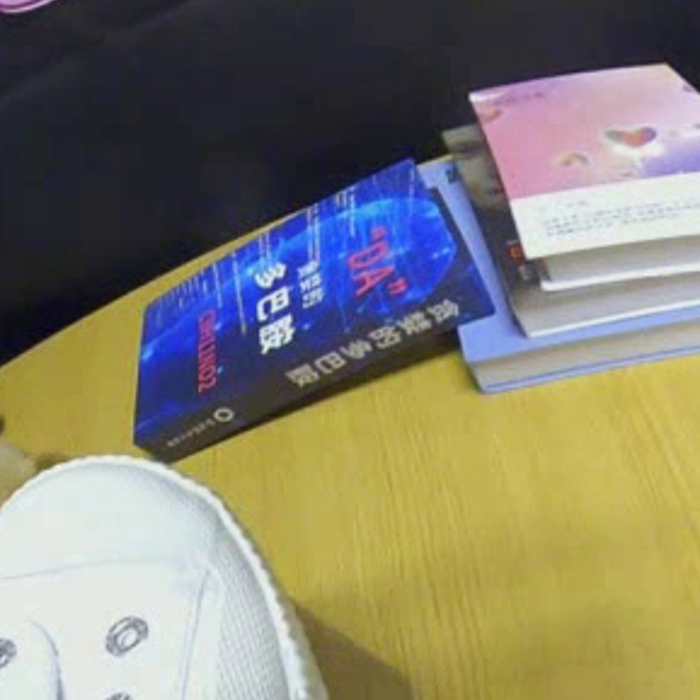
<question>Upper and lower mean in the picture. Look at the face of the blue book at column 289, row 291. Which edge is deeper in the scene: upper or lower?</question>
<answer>Upper.</answer>
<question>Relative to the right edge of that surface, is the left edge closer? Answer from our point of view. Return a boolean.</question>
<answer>False</answer>
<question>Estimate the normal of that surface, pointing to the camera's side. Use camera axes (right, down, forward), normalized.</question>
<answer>(-0.56, -0.58, -0.59)</answer>
